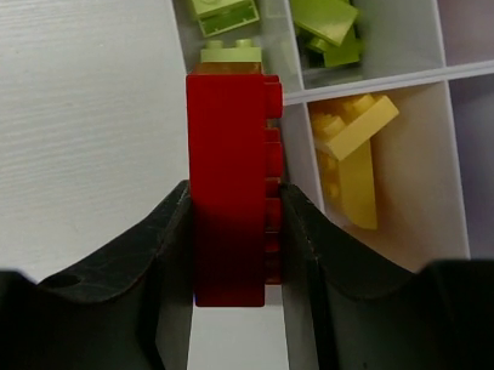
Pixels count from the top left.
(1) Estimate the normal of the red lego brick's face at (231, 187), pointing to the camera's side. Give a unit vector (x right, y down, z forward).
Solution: x=0.00, y=0.28, z=-0.96
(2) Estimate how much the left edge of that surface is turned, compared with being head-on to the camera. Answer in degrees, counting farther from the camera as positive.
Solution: 2
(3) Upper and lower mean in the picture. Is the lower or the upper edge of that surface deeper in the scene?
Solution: The lower edge.
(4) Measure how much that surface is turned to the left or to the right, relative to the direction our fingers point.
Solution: 1 degree to the left.
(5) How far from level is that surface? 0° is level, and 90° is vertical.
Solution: 7 degrees.
